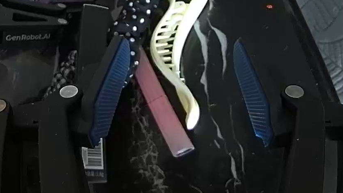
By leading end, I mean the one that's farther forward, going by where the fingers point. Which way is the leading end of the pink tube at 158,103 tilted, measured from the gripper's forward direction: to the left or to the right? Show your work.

Ends: upper 134,50; lower 185,154
Axis, lower to upper (right, down, forward): (-0.42, -0.84, 0.35)
Fingers: (0.03, -0.67, 0.74)
Result: left

